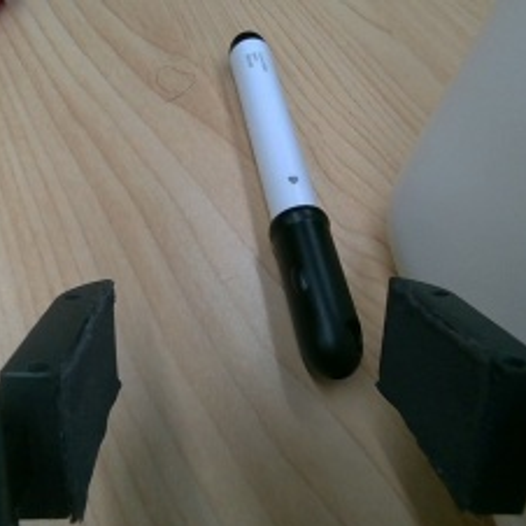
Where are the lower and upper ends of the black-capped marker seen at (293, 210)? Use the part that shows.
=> (341, 378) and (242, 33)
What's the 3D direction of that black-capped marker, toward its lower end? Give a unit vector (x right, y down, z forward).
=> [0.19, 0.82, -0.54]
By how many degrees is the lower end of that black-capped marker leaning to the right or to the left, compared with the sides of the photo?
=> 16 degrees right
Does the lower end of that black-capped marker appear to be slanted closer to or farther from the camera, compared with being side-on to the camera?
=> closer
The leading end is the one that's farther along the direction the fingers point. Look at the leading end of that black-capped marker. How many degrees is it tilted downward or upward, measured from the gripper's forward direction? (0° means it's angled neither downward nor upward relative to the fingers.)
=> 40 degrees up
